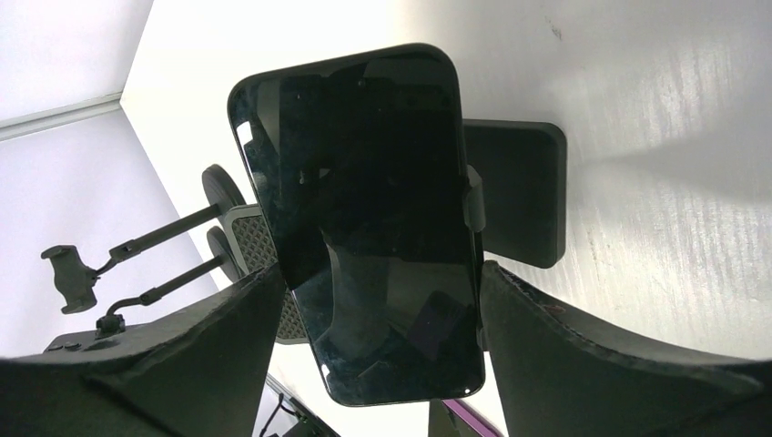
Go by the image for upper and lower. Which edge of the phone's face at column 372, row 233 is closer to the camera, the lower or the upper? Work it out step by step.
Normal (right, down, forward): (-0.10, 0.36, -0.93)
Result: the upper edge
